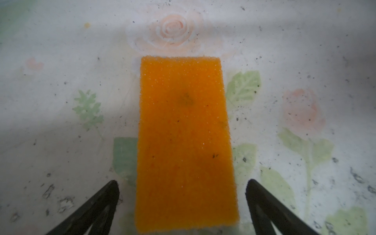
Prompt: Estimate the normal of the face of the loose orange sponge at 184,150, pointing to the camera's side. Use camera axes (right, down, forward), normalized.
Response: x=0.12, y=-0.19, z=-0.97

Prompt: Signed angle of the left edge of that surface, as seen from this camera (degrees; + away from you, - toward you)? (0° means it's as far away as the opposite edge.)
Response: -6

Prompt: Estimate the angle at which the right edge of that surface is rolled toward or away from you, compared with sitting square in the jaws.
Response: 4 degrees away from me

